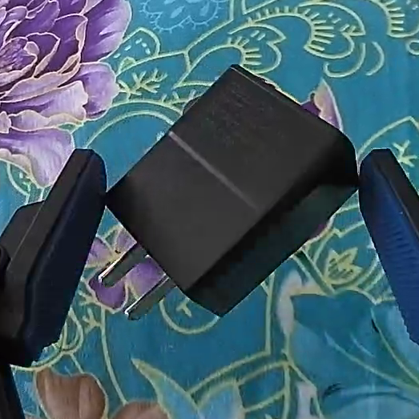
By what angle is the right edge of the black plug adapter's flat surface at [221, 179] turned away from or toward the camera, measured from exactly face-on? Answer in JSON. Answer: {"direction": "toward", "degrees": 20}
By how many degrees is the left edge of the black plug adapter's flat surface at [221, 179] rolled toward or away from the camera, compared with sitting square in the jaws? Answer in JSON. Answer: {"direction": "away", "degrees": 18}
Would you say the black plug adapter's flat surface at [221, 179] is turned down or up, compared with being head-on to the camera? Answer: Up
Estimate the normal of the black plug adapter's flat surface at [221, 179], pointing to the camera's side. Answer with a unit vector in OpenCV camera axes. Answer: (-0.34, -0.31, -0.89)
